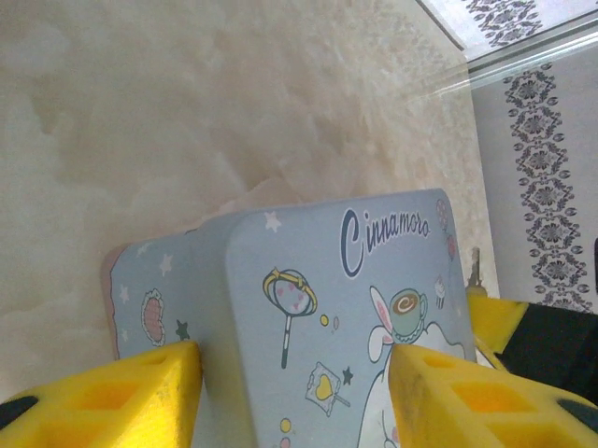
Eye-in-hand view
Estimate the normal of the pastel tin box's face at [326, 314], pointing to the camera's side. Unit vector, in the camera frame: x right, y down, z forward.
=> x=0.78, y=-0.10, z=-0.62
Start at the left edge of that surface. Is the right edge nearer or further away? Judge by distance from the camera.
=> Further away
